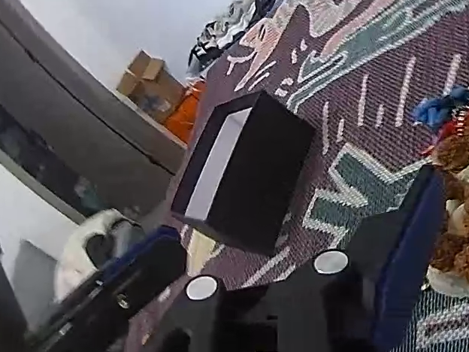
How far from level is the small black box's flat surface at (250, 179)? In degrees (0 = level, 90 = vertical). 90°.
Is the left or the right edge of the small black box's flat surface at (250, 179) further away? The right edge.
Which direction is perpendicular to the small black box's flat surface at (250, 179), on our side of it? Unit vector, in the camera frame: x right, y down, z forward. [0.42, -0.02, -0.91]
